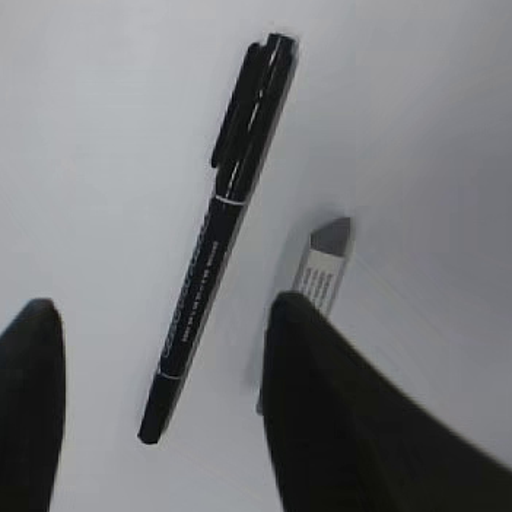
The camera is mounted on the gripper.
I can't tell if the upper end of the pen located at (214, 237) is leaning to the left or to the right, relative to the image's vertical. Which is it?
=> right
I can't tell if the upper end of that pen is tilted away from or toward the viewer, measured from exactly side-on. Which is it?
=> toward
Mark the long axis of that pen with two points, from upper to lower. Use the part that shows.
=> (278, 34) and (149, 444)
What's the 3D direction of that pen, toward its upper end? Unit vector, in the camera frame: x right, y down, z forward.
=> (0.30, -0.89, -0.34)
